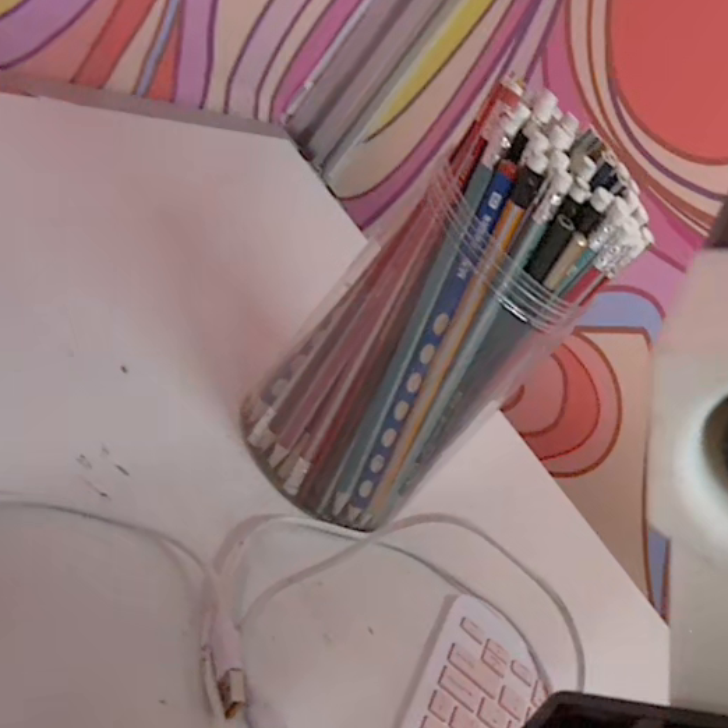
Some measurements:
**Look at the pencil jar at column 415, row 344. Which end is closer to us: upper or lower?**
upper

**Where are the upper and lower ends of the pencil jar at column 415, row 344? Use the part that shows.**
column 545, row 191 and column 285, row 496

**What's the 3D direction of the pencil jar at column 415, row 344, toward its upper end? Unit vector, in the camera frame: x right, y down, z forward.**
x=0.59, y=-0.67, z=-0.46

